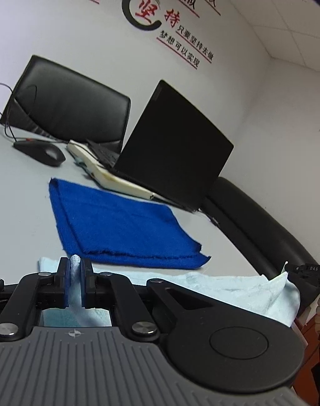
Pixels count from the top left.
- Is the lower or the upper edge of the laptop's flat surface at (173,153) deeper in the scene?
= Lower
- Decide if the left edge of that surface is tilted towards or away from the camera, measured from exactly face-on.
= Towards
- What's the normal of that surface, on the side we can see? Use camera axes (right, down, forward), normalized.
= [0.52, 0.49, -0.70]
